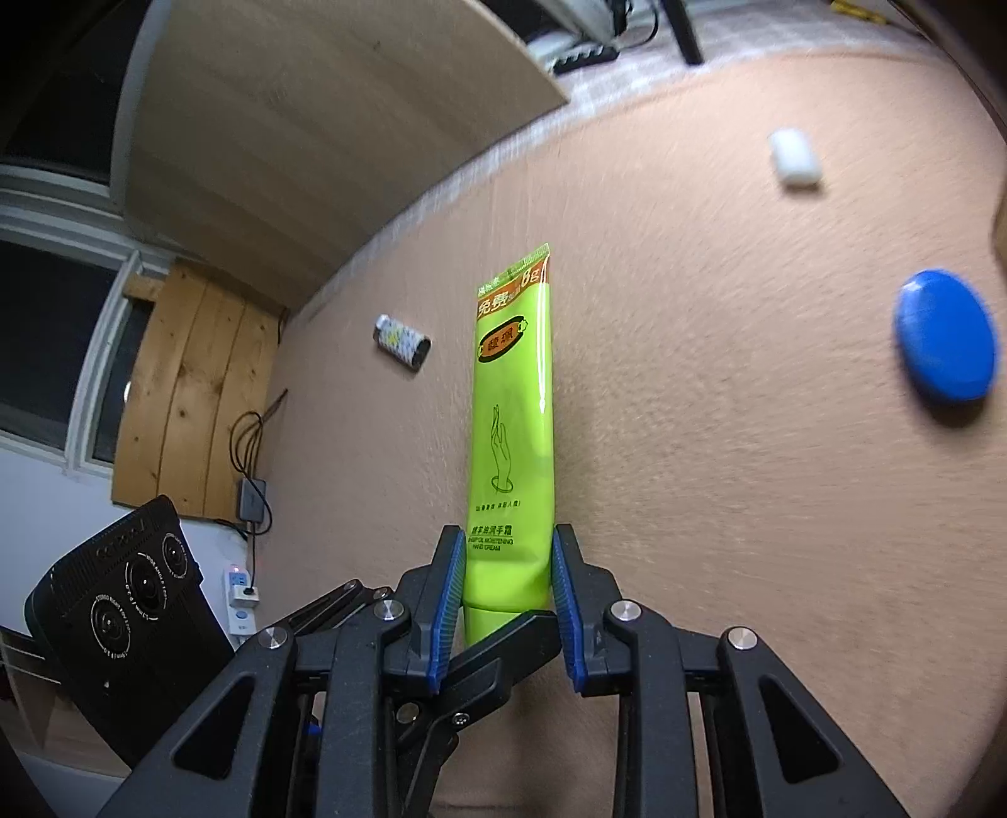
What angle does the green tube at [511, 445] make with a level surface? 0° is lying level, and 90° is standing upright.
0 degrees.

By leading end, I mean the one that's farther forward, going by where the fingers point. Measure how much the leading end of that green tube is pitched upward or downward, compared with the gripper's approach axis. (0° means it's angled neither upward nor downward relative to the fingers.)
61 degrees up.

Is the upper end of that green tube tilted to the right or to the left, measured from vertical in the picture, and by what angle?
2 degrees right.

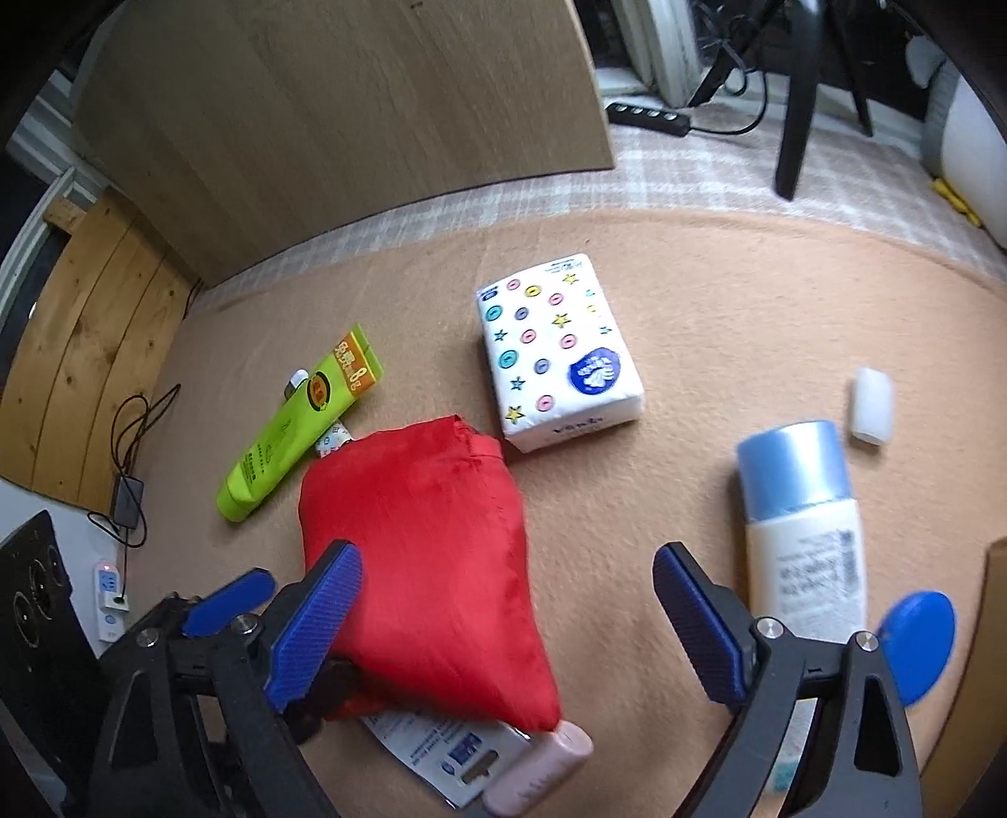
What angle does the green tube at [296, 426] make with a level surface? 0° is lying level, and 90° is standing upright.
0 degrees.

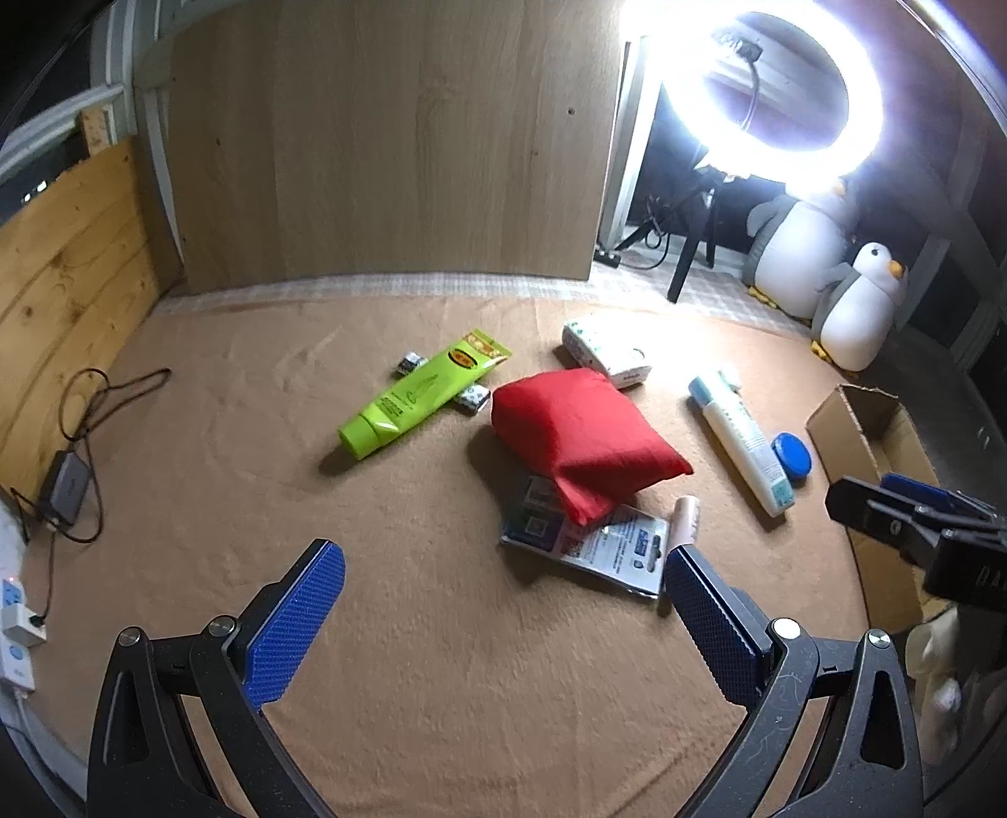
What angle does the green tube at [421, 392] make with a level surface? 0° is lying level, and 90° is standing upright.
0 degrees.

